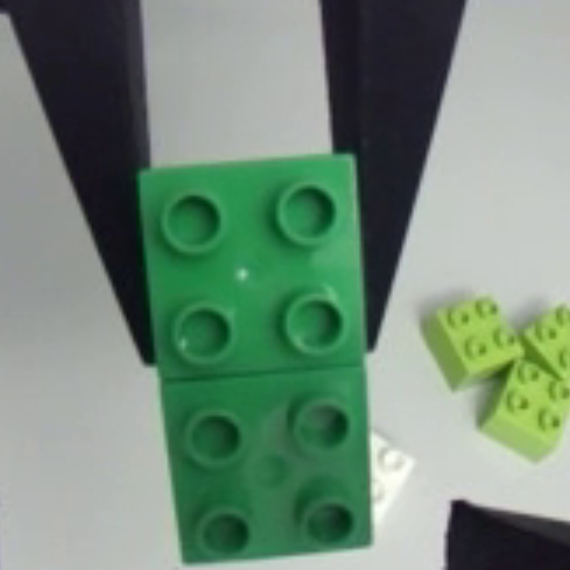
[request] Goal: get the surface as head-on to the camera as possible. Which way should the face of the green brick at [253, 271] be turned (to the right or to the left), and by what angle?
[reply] turn it to the left by 4 deg
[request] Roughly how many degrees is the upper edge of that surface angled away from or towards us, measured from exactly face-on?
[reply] towards us by 5 deg
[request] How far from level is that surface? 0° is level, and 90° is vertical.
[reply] 40 deg
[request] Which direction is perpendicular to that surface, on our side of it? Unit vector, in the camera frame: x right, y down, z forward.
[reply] x=0.11, y=0.10, z=-0.99
